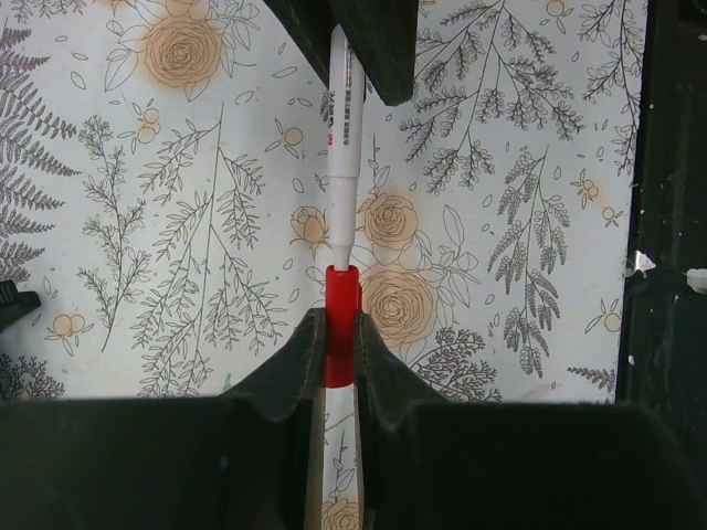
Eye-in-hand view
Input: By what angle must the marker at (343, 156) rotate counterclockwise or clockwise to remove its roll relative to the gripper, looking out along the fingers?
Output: Turn it 2° counterclockwise.
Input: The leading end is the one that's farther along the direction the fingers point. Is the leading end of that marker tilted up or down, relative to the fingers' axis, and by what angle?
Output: 55° up.
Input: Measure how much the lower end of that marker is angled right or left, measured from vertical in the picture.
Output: 2° left.
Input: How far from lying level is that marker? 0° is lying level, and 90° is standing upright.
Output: 20°.
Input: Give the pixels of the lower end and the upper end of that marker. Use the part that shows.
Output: (340, 271) and (347, 26)
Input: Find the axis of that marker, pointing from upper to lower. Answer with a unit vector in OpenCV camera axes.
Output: (-0.03, 0.97, 0.25)
